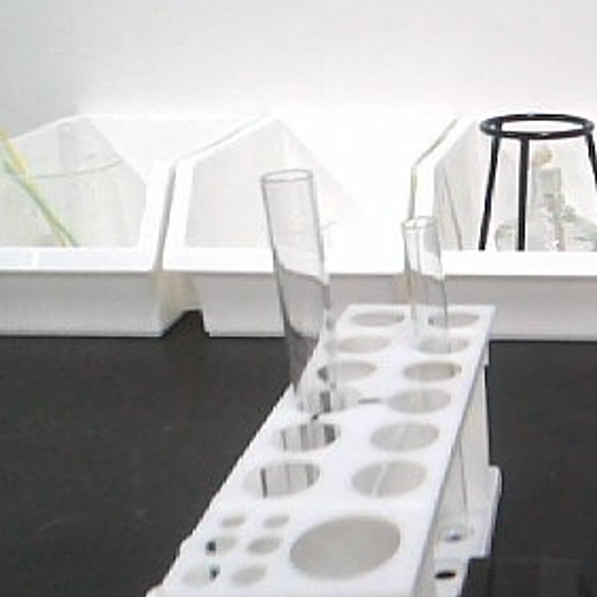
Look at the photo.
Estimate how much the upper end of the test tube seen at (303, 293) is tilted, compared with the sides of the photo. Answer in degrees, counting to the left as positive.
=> 8
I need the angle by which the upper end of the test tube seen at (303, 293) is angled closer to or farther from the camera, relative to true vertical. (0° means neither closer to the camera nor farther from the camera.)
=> Farther by 6°
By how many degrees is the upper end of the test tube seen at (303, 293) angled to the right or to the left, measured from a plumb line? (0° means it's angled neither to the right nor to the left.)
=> Left by 1°
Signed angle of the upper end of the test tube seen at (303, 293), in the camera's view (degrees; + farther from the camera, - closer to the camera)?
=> -13
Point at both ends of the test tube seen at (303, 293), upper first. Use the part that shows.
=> (285, 170) and (320, 413)
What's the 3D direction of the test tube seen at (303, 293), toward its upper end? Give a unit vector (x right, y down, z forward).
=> (-0.12, -0.97, -0.23)
